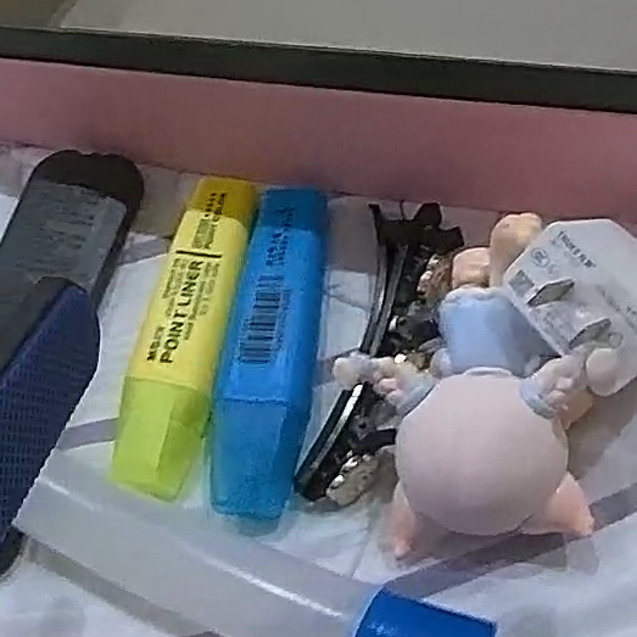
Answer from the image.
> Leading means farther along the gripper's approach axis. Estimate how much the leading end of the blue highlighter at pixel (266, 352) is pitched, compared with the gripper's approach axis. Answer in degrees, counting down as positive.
-28
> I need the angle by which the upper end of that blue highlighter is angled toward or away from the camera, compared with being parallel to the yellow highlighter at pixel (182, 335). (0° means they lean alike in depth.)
2 degrees away
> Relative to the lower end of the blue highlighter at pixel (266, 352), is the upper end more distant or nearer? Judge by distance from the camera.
more distant
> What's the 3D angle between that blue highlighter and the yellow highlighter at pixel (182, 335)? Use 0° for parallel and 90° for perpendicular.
3 degrees
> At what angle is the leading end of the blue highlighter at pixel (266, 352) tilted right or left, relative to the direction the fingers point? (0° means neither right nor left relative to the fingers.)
3 degrees right
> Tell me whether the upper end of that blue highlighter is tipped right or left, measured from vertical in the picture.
right
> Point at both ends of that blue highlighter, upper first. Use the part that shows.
(294, 186) and (242, 517)
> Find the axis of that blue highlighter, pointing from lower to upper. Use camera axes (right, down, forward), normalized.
[0.11, -0.87, 0.47]
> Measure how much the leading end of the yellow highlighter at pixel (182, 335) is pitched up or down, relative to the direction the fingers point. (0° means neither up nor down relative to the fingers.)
29 degrees up
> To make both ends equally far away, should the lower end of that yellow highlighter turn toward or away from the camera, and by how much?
turn it 24 degrees away from the camera
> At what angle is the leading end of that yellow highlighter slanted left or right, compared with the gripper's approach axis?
5 degrees right
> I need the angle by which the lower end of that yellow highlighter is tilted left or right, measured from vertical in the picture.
14 degrees left
